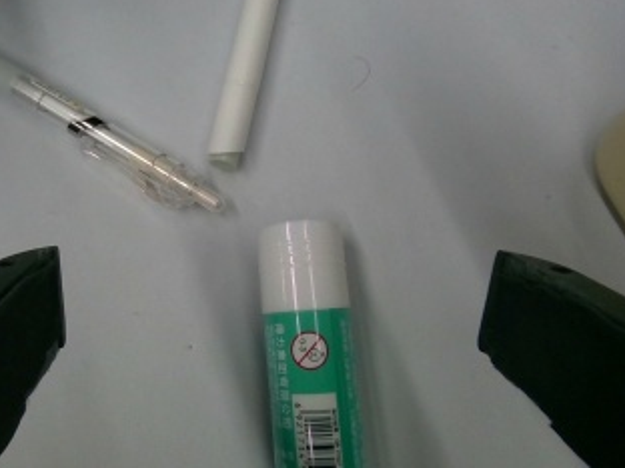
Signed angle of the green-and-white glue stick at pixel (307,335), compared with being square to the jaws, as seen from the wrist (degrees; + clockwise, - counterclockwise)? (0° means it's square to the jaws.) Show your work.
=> Ends: upper (295,220); lower (319,467)
Axis, lower to upper (right, down, forward): x=-0.10, y=-0.97, z=0.20
Fingers: x=-0.19, y=-0.32, z=0.93
Result: -4
